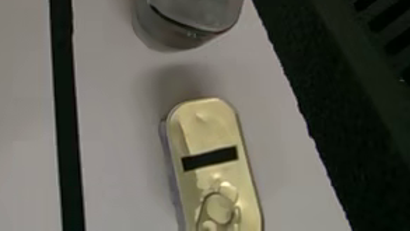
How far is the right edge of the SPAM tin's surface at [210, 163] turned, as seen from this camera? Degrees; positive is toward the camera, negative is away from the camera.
-13

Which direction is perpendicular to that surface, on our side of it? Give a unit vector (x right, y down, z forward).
[0.22, -0.04, -0.97]

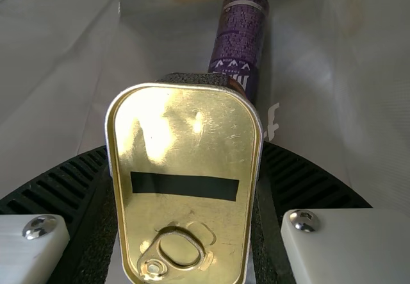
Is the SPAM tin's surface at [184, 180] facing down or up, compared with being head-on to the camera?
Down

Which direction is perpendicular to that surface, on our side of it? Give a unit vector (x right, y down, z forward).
[-0.06, 0.28, -0.96]

